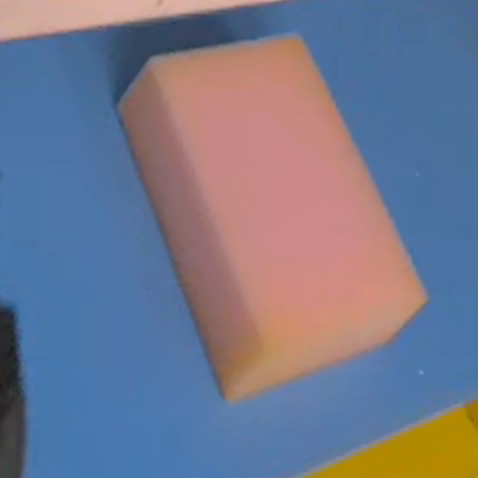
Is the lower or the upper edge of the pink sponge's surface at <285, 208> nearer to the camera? the lower edge
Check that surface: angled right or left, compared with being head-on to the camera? right
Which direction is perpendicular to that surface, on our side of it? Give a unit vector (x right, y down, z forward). (0.45, -0.49, -0.75)
